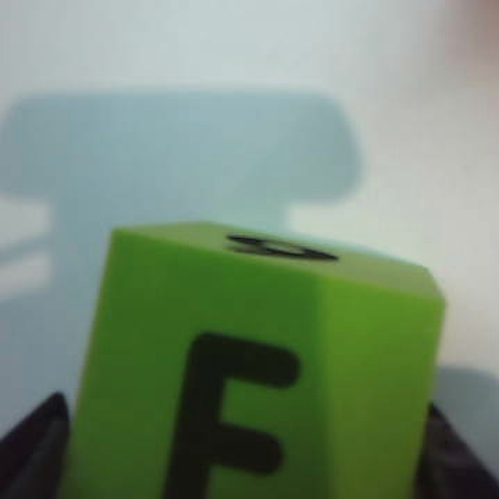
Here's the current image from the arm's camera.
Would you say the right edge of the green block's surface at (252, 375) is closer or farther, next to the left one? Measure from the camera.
closer
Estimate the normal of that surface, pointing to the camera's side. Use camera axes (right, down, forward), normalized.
[-0.18, 0.06, -0.98]
